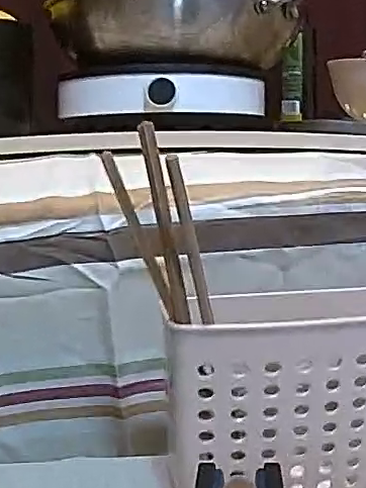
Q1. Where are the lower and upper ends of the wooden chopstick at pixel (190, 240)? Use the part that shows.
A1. (209, 324) and (171, 155)

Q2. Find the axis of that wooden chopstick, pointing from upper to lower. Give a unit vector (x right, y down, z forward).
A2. (0.21, 0.92, 0.32)

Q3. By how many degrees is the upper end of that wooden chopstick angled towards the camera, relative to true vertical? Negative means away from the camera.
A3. 9

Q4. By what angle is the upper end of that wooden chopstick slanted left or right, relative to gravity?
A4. 11° left

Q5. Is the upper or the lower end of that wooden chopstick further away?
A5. the lower end

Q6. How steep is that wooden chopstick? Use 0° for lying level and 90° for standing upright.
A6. 76°

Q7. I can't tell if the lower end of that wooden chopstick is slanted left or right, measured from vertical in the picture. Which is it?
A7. right

